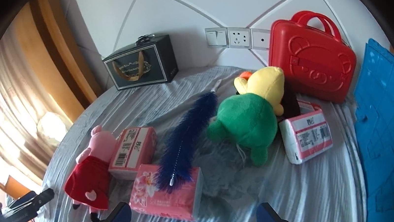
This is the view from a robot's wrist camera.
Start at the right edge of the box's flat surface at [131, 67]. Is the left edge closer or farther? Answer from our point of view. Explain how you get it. Normal (right, down, forward): [-0.19, 0.64, -0.75]
Result: Farther
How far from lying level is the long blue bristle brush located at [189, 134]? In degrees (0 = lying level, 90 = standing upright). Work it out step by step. Ends: upper [219, 79]; lower [161, 190]
Axis, lower to upper (right, down, forward): [0.28, -0.49, 0.82]
Up: [-0.17, -0.76, -0.63]
Result: 11°
